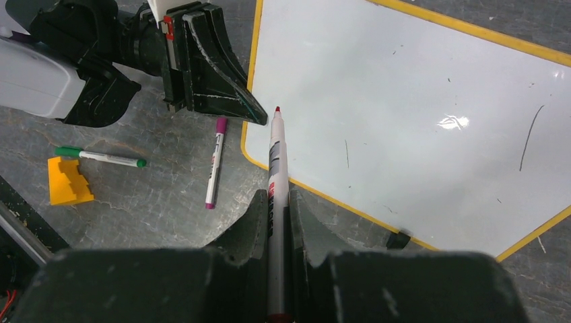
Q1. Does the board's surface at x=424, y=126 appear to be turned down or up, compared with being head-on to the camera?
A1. down

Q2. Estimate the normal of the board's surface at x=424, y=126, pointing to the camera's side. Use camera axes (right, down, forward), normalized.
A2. (-0.42, 0.57, -0.70)

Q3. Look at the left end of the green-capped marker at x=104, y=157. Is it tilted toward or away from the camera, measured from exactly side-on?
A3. away

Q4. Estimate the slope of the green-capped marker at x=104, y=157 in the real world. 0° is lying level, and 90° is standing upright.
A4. 0°

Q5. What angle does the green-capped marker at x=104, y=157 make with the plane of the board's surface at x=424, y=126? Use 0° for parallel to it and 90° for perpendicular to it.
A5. 12°

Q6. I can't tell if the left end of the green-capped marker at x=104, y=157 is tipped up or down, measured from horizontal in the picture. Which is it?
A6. up

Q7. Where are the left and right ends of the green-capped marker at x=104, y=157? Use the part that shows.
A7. x=55, y=149 and x=146, y=165

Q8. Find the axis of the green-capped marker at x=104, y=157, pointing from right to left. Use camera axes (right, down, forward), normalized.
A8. (-0.97, -0.15, 0.16)

